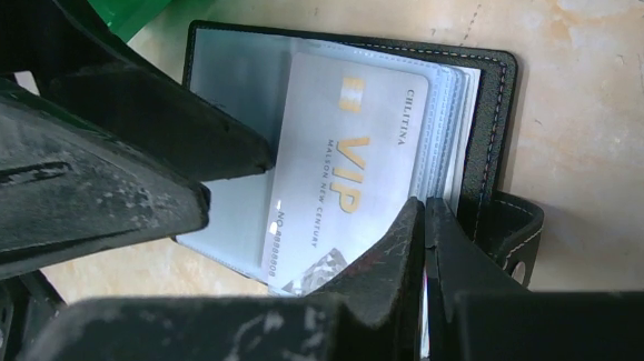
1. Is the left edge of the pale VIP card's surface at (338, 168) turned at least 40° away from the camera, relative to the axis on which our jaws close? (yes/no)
no
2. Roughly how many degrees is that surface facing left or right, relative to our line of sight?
left by 38°
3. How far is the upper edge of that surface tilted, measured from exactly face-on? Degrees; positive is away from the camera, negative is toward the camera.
-3
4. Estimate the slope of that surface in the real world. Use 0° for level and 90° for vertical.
5°
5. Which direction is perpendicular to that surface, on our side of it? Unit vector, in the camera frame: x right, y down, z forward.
(-0.64, 0.06, -0.77)
